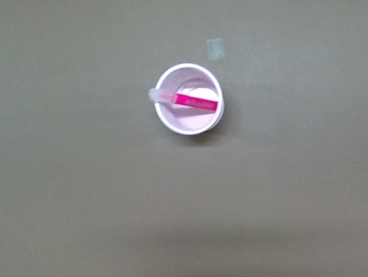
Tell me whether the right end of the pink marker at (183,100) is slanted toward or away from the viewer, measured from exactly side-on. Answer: away
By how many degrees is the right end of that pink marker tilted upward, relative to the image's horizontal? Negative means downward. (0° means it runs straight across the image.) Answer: -10
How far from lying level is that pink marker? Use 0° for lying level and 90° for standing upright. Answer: 49°
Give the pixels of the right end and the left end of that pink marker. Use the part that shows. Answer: (217,106) and (148,93)
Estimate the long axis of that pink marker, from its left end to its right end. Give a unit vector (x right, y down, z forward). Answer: (0.76, 0.05, 0.65)
